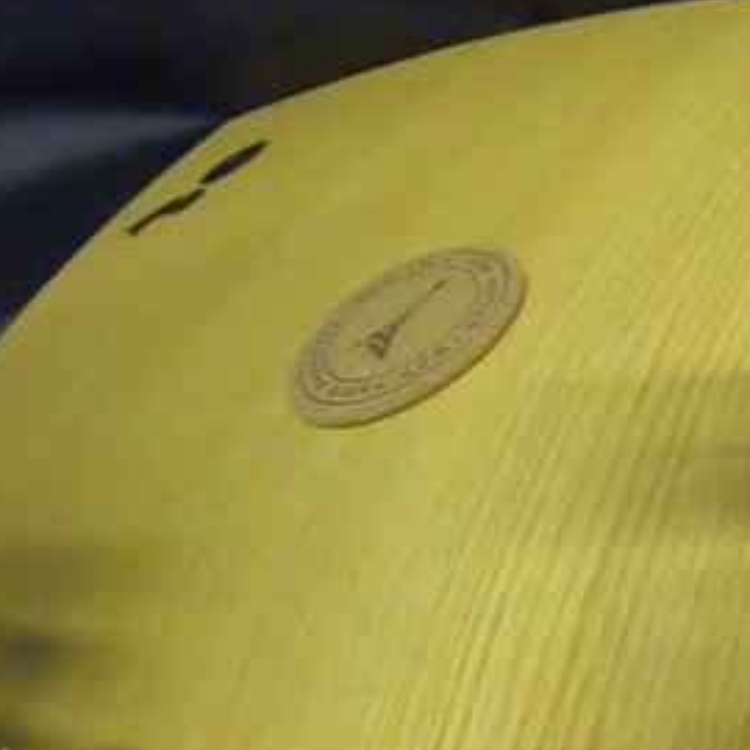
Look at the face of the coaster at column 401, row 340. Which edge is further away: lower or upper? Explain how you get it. Normal (right, down, forward): [-0.50, -0.69, -0.52]
Result: Upper
